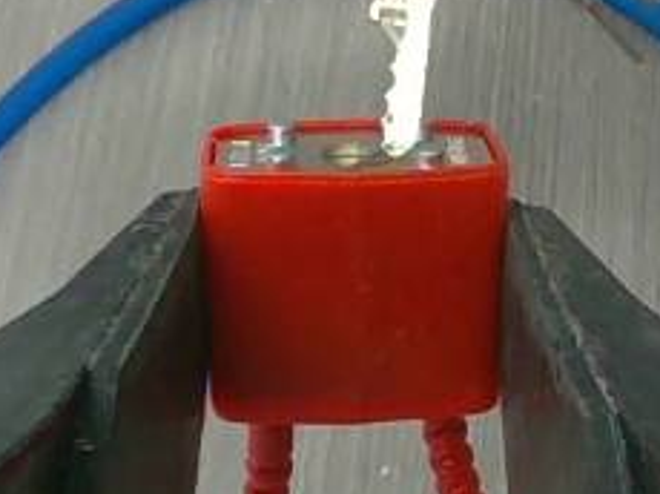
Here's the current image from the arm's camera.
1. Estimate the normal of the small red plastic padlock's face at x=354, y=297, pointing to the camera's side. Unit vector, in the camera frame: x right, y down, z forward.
[-0.01, 0.36, -0.93]
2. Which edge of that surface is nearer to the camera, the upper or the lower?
The upper edge.
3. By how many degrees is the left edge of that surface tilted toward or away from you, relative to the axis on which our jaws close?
1 degree toward me.
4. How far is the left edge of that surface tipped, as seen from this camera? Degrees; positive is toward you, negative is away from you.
0
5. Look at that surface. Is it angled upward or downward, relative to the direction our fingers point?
Upward.
